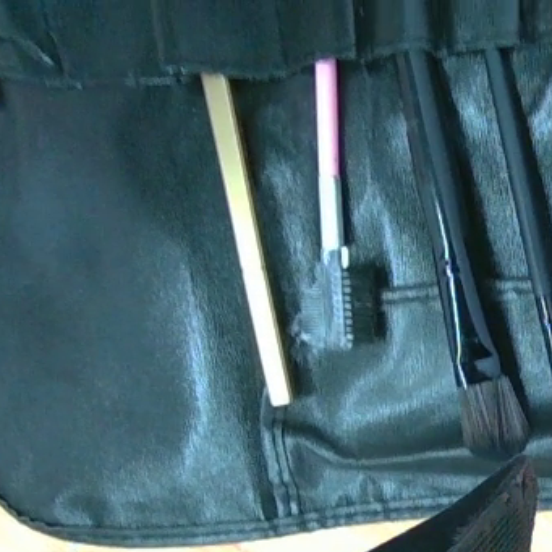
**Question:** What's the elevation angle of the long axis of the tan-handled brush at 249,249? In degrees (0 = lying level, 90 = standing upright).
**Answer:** 1°

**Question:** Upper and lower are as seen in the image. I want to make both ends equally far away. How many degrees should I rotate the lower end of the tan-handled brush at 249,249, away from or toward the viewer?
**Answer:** turn it away from the viewer by 5°

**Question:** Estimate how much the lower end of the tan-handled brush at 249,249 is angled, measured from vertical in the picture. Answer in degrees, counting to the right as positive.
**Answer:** 11

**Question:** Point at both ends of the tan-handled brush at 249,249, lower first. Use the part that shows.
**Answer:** 281,405 and 215,75

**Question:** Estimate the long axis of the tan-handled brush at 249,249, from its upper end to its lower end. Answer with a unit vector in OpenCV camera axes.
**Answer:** (0.14, 0.99, -0.06)

